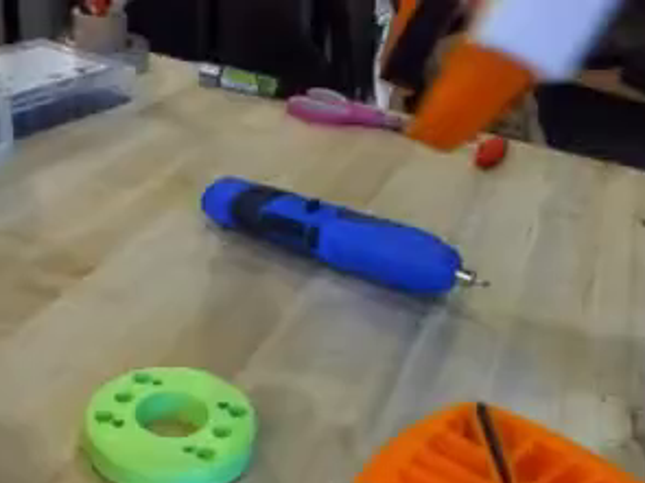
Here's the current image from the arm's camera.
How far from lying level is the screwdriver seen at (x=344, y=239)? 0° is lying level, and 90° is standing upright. 2 deg
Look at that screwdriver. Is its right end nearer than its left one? Yep
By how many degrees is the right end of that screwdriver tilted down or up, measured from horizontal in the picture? Down by 17 deg
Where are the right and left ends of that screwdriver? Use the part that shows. (x=486, y=283) and (x=203, y=194)
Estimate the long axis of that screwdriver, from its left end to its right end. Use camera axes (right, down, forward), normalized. x=0.88, y=0.28, z=-0.38
